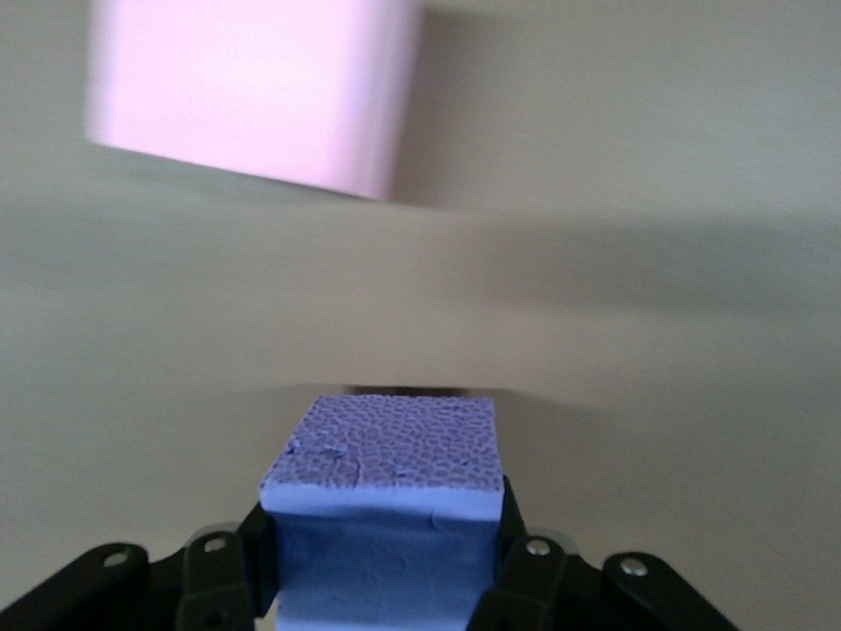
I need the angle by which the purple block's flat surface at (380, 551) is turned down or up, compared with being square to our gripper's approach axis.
down by 6°
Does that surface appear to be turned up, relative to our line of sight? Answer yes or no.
no
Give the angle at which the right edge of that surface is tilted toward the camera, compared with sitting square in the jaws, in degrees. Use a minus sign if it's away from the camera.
2
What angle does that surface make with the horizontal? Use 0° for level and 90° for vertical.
2°
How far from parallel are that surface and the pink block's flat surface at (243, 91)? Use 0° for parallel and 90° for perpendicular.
3°
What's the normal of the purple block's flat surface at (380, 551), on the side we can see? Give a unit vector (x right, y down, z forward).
(-0.05, 0.19, -0.98)
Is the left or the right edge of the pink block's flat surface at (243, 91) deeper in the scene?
left
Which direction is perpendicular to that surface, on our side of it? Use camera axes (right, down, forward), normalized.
(-0.09, 0.22, -0.97)
